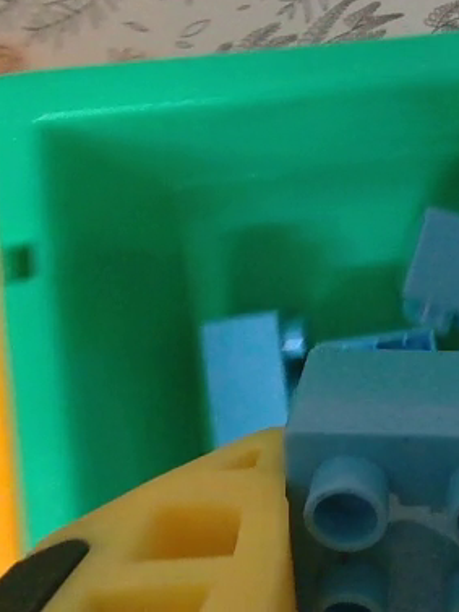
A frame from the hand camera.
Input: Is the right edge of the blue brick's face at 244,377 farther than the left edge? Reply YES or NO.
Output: NO
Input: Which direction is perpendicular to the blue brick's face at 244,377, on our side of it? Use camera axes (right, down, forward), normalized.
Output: [-0.23, 0.01, -0.97]
